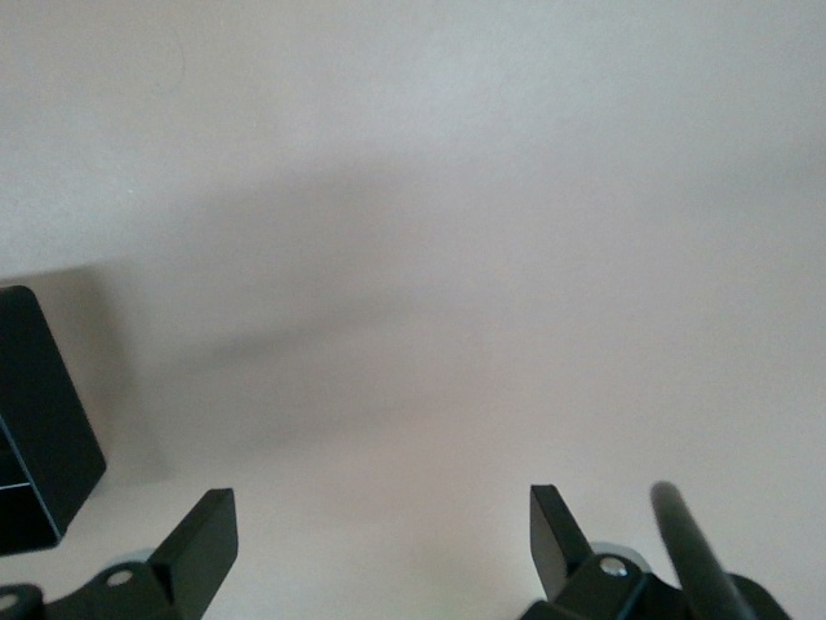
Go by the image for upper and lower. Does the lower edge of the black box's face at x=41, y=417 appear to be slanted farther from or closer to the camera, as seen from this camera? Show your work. Normal (right, down, forward): x=0.98, y=-0.18, z=0.10
Result: closer to the camera
